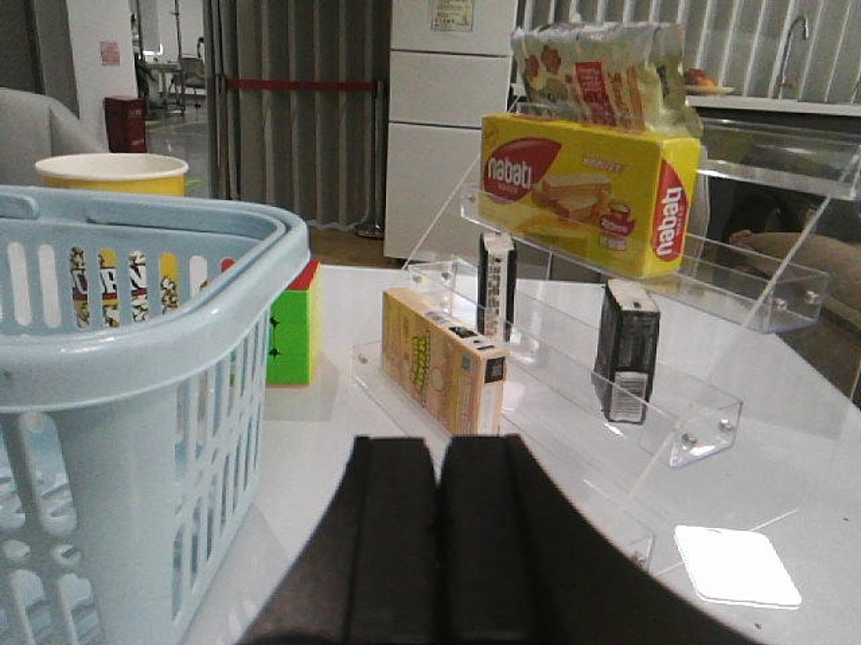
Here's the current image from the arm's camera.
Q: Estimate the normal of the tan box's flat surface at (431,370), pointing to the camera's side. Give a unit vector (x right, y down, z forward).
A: (-0.86, 0.12, -0.49)
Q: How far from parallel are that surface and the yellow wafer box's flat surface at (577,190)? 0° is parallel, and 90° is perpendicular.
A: 4°
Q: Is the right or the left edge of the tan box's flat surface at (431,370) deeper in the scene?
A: Left
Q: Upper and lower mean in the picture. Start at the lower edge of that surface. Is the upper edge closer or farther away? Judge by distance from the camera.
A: Closer
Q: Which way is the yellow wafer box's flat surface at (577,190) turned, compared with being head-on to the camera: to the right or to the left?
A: Left
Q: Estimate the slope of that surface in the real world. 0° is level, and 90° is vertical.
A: 87°
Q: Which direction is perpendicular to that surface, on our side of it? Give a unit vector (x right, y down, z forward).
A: (-0.85, 0.20, -0.49)
